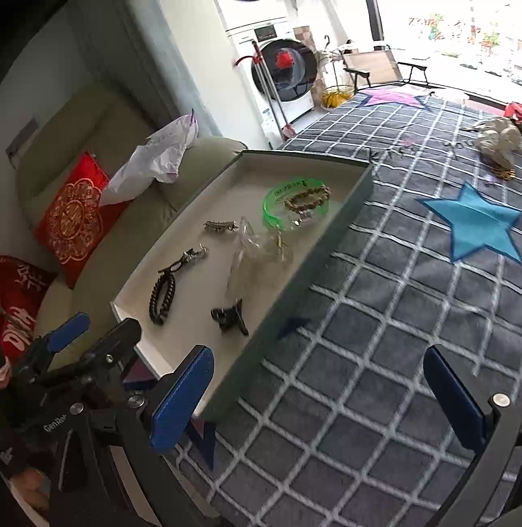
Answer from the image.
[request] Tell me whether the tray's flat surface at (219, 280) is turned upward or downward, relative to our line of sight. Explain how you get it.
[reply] Normal (right, down, forward): x=-0.37, y=-0.55, z=-0.75
Result: upward
